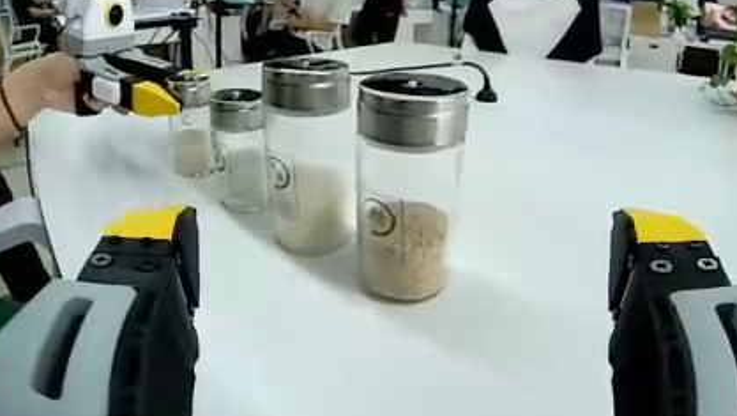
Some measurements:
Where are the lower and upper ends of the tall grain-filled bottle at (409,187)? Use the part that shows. (399,300) and (418,73)
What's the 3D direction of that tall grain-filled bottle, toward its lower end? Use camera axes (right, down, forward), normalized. [-0.03, 0.84, 0.54]
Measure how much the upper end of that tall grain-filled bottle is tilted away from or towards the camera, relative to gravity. 0°
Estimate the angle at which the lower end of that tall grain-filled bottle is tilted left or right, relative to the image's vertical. left by 5°
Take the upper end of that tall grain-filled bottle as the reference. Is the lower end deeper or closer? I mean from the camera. deeper
